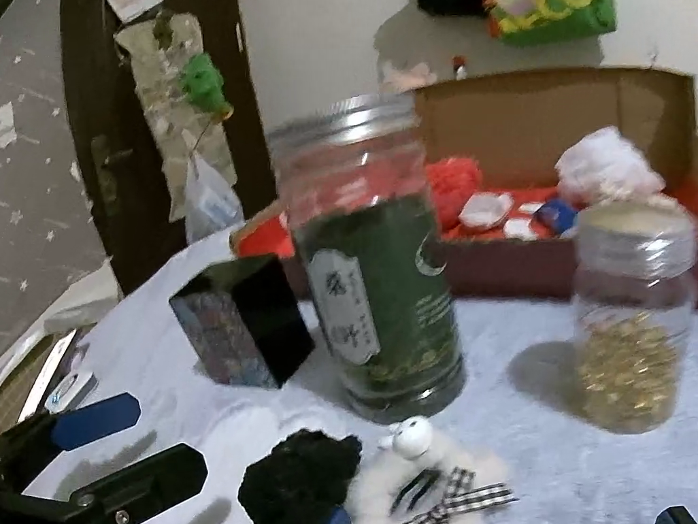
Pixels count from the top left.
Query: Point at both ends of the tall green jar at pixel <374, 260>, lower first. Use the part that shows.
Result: <417, 419> and <341, 102>
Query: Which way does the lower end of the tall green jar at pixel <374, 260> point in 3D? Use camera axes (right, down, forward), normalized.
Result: [0.27, 0.93, 0.25]
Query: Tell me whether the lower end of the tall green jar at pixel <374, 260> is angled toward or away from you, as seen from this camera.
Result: Away
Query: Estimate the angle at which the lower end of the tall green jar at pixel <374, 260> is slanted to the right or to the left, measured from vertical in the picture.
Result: Right by 13°
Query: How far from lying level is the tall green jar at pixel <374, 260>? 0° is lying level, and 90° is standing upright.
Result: 86°
